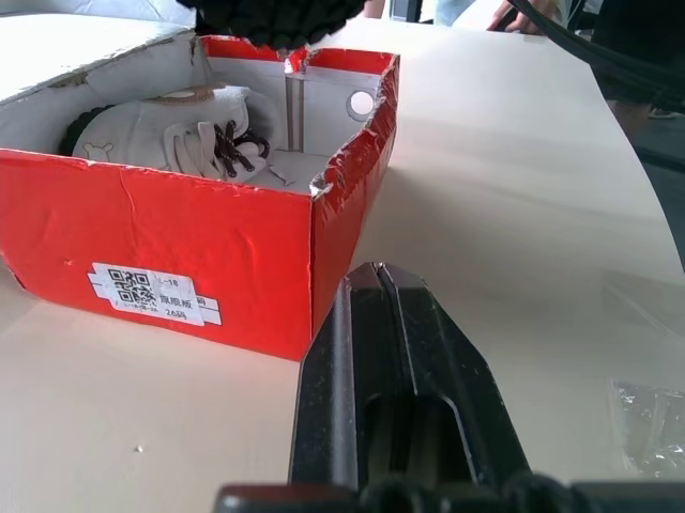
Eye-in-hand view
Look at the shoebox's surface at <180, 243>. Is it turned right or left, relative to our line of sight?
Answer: left
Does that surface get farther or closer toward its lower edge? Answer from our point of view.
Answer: farther
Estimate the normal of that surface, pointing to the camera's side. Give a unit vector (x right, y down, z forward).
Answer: (-0.25, 0.58, -0.78)
